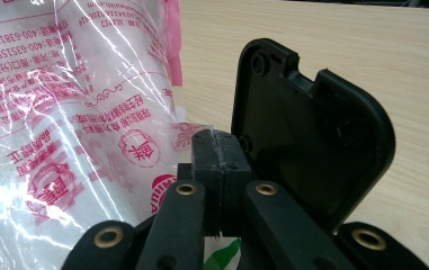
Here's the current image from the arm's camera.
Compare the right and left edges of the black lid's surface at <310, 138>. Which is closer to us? Right.
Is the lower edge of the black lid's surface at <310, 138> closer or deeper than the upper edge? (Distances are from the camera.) Deeper.
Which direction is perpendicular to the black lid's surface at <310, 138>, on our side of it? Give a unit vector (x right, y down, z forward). (-0.89, 0.30, -0.34)
